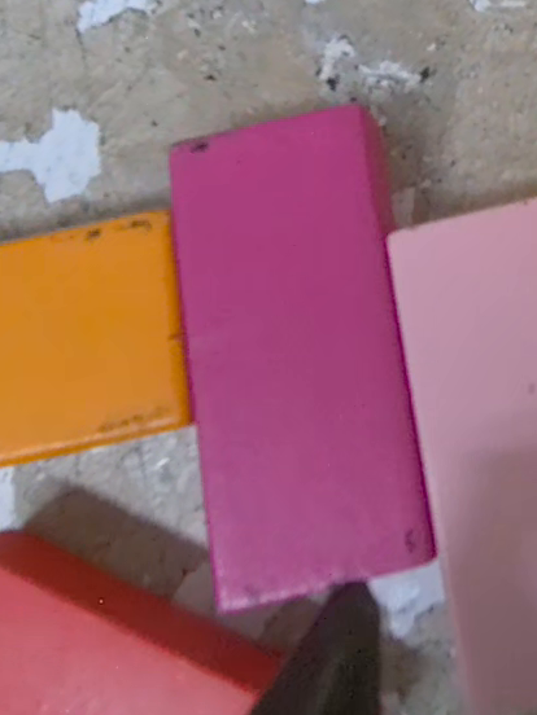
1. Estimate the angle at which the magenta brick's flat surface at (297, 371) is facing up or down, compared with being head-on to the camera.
1 deg down
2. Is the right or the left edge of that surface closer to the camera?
the right edge
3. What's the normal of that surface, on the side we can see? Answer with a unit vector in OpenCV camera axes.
[-0.29, 0.01, -0.96]
